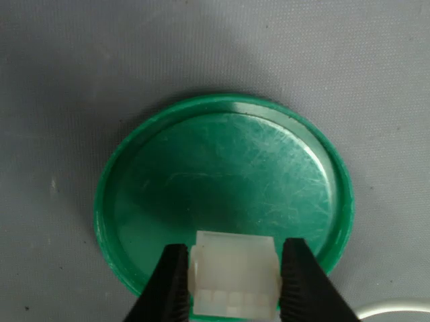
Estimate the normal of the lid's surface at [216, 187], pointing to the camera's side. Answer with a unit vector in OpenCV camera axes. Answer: (0.01, 0.39, -0.92)
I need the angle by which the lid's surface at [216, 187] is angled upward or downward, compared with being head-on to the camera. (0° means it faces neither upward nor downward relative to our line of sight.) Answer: Down by 27 deg.
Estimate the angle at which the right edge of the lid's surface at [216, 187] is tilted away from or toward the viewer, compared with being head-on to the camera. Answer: Away by 1 deg.
